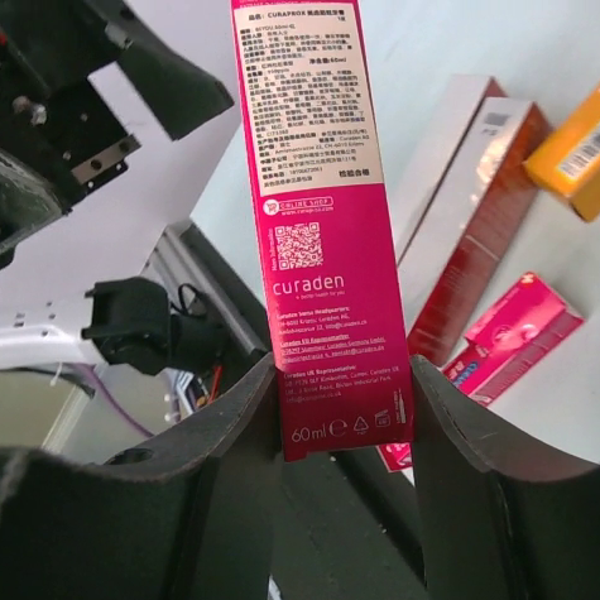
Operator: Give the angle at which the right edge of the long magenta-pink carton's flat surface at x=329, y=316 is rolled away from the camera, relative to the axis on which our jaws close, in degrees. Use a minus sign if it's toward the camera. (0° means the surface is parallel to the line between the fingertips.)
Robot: 8
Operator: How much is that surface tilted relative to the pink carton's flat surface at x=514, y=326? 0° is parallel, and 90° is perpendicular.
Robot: 49 degrees
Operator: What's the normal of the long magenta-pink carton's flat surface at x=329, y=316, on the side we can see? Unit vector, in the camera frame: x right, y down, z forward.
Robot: (0.03, -0.07, -1.00)
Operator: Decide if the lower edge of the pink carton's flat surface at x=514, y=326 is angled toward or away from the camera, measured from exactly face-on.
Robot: Toward the camera
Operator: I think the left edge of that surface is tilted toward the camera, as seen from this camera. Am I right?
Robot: Nope
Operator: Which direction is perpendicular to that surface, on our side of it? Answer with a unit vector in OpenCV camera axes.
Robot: (-0.72, -0.21, -0.66)
